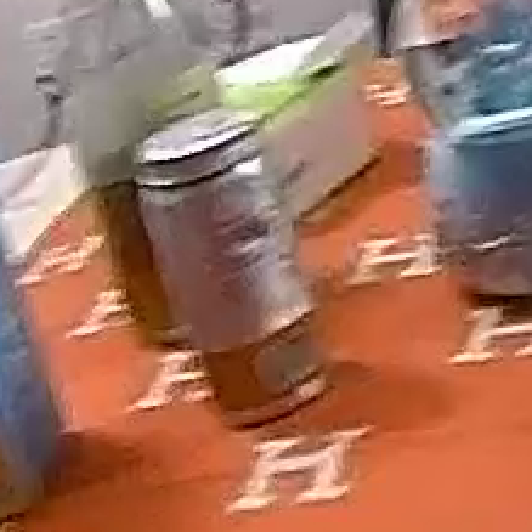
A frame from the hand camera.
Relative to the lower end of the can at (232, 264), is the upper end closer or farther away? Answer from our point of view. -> Closer
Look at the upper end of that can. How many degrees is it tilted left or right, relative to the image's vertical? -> 19 deg left
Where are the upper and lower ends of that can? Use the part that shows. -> (184, 115) and (286, 413)
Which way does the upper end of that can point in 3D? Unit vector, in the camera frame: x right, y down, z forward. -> [-0.34, -0.89, -0.30]
